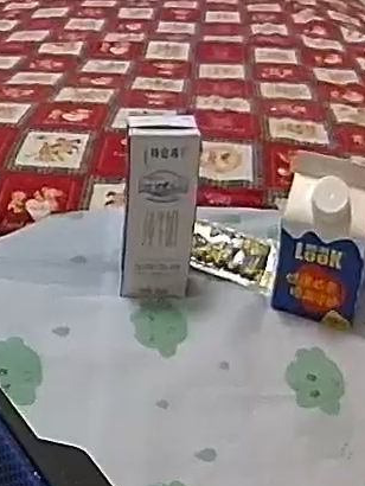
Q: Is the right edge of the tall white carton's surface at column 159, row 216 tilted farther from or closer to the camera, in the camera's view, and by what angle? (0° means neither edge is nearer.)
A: 6° farther
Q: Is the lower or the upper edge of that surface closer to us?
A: upper
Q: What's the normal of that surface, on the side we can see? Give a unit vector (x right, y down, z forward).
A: [0.12, 0.47, -0.88]
